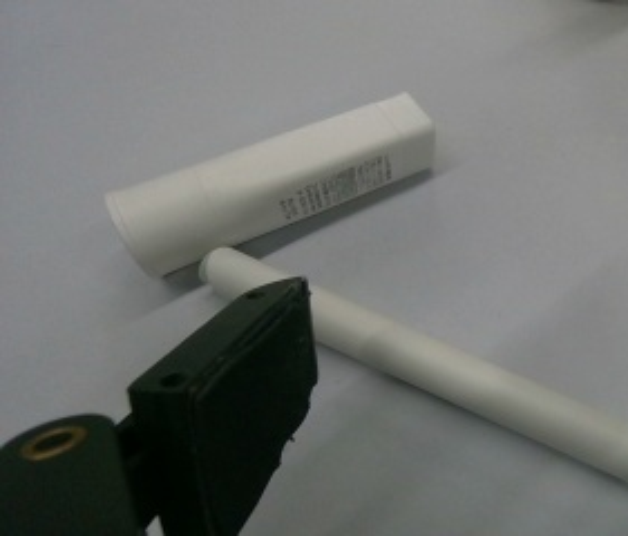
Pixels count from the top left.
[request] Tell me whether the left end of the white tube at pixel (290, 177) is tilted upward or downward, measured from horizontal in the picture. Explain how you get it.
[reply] Ends: left (125, 243); right (431, 121)
Result: down
